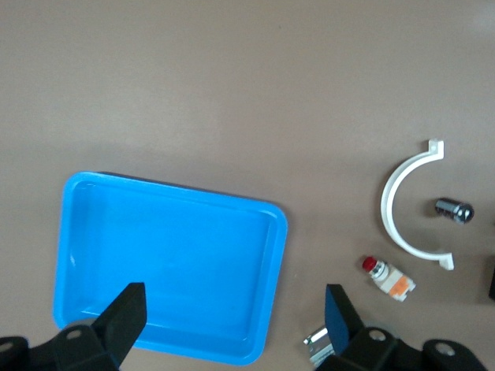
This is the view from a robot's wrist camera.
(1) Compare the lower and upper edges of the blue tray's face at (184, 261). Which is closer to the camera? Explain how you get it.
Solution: Normal (right, down, forward): x=-0.03, y=0.14, z=-0.99
Result: upper
